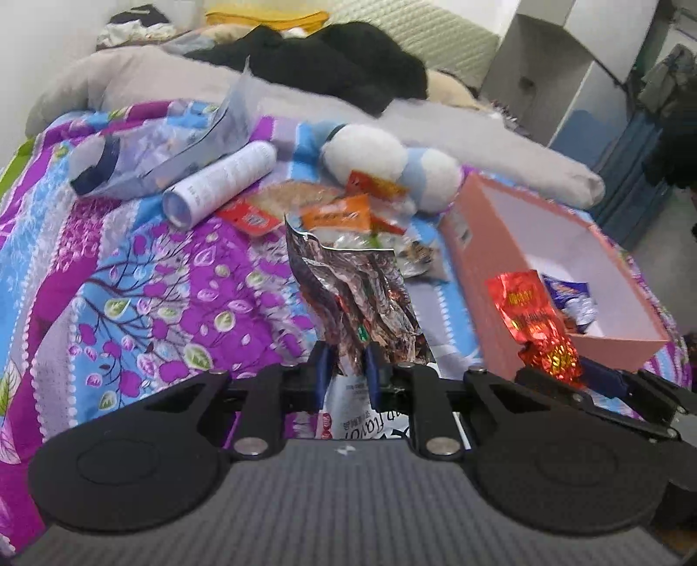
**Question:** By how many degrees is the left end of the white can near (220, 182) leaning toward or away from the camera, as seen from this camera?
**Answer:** 43° toward the camera

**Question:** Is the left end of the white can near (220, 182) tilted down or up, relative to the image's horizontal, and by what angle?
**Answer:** 32° down

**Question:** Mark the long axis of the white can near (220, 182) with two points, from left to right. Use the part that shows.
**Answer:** (167, 218) and (276, 149)

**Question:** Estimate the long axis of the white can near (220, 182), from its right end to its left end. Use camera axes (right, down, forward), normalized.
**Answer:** x=-0.37, y=0.61, z=-0.71

